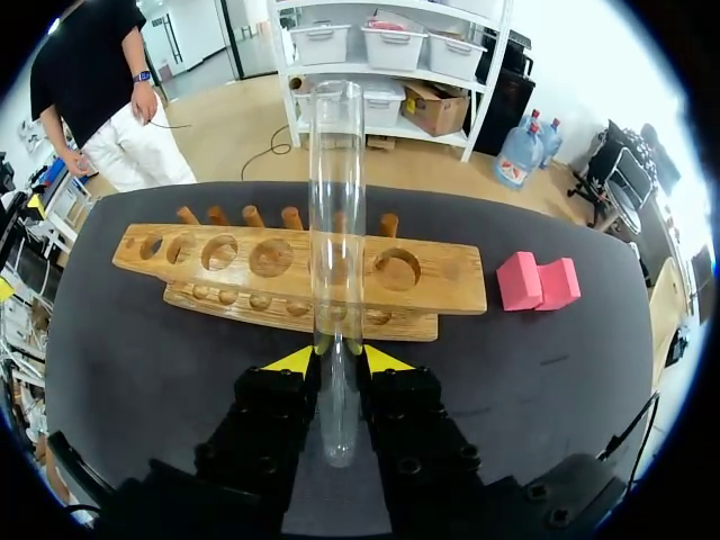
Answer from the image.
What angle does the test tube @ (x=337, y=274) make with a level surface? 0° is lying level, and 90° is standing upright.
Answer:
31 degrees
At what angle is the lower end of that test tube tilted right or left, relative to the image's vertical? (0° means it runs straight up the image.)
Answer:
1 degree right
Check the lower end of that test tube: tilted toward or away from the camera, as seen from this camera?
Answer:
away
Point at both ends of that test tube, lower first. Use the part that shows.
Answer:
(x=341, y=466) and (x=337, y=81)
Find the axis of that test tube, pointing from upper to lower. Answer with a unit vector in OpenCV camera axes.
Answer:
x=0.00, y=0.99, z=0.11
